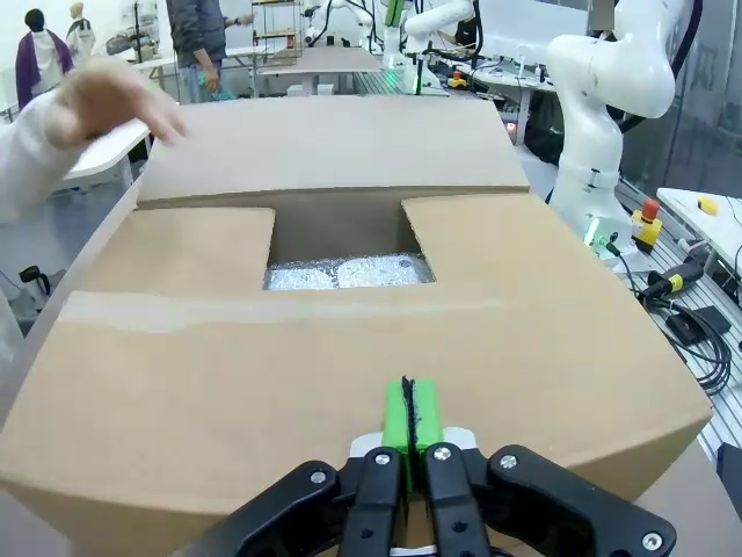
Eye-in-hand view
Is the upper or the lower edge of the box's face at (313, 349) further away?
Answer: the upper edge
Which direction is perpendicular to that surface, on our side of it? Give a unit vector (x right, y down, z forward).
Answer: [0.03, -0.84, -0.54]
